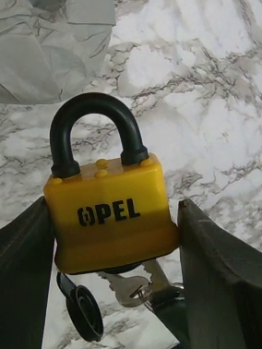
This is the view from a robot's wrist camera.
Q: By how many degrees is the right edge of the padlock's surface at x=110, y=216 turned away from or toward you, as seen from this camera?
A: Away by 1°
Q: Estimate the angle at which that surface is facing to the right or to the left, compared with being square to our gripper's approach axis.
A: Right by 5°
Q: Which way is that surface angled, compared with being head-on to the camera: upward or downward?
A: Down
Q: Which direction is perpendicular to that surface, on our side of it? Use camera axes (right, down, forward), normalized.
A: (0.06, 0.23, -0.97)
